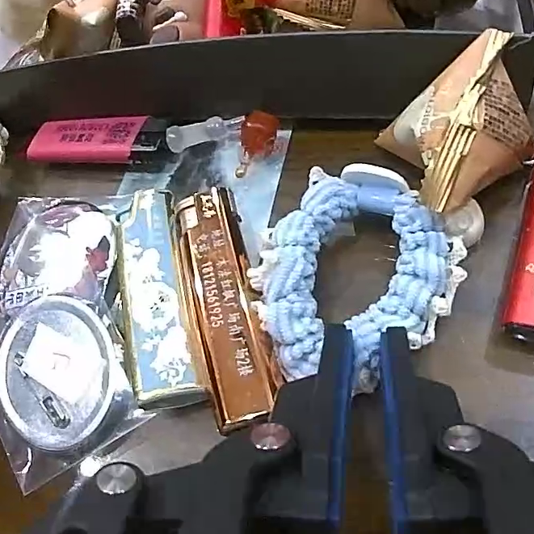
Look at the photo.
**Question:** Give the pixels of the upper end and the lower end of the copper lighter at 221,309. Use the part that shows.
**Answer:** 193,191 and 254,425

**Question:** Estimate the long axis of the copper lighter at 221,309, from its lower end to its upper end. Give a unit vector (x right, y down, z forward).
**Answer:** (-0.26, -0.81, 0.52)

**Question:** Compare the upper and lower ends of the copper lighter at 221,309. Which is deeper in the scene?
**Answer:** Upper

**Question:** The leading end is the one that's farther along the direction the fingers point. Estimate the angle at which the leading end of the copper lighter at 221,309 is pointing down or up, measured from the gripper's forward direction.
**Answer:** 38° up

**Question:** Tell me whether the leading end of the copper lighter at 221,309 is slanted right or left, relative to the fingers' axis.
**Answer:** Left

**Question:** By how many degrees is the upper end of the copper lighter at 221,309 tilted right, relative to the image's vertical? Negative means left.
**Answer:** -15

